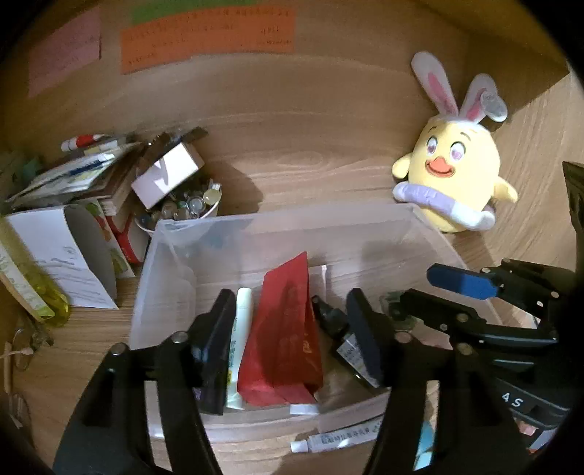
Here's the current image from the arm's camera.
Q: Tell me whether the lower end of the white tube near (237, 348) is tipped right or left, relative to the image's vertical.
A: Left
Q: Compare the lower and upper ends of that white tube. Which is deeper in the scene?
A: The upper end
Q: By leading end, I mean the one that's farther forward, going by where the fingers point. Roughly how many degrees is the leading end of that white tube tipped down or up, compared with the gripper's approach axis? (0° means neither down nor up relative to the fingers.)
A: 28 deg up
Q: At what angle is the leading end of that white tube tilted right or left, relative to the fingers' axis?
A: 4 deg right
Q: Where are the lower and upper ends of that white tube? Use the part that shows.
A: (228, 408) and (249, 288)
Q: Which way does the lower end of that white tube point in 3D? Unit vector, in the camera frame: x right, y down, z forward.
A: (-0.05, 0.69, -0.73)
